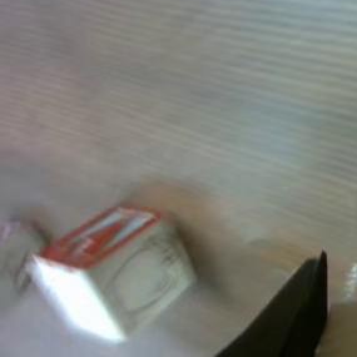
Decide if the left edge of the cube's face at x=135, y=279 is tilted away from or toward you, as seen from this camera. toward
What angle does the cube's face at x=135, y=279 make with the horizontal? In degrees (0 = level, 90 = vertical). 86°
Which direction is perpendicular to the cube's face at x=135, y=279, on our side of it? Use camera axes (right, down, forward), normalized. (0.54, 0.06, -0.84)
